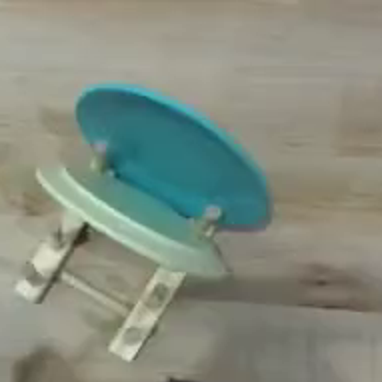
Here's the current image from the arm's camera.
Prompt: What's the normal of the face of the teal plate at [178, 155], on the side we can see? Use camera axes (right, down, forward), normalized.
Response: x=-0.47, y=0.75, z=-0.46

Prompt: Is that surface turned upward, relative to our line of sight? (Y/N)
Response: N

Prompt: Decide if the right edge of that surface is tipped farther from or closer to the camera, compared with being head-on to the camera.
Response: closer to the camera

